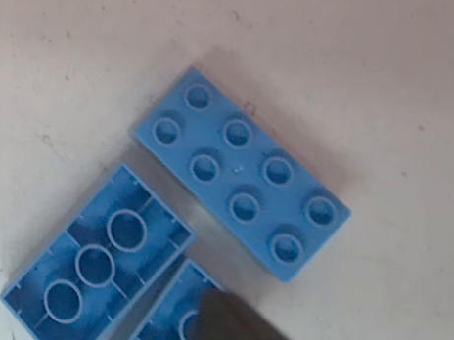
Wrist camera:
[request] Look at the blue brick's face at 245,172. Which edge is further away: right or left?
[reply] the right edge
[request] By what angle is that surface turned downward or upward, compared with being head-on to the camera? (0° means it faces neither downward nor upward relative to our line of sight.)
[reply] 2° downward
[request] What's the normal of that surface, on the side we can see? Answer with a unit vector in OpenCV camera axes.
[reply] [0.21, 0.03, -0.98]
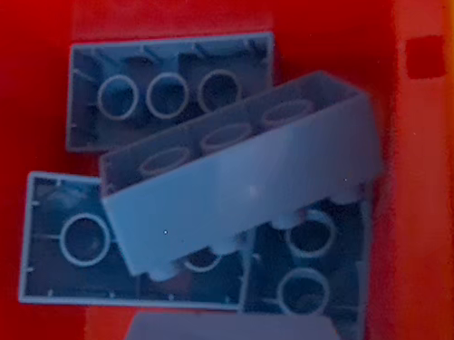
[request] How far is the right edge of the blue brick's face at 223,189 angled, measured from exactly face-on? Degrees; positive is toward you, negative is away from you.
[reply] -6
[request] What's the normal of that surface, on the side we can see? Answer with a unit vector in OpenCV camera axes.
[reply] [0.12, 0.17, -0.98]
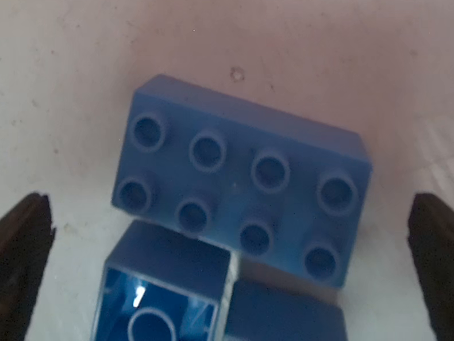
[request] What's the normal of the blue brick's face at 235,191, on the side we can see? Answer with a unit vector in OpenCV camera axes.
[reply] [-0.18, 0.39, -0.90]
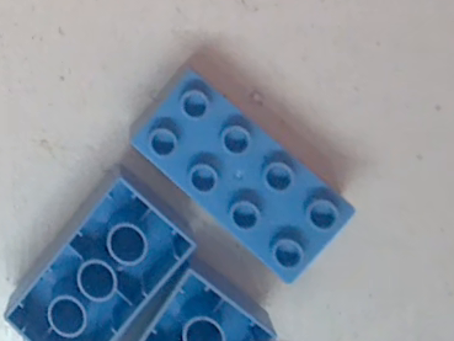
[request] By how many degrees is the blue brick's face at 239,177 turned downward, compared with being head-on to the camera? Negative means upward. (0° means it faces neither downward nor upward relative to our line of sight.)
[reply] 13
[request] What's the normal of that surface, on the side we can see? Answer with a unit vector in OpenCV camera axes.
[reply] [0.09, 0.22, -0.97]
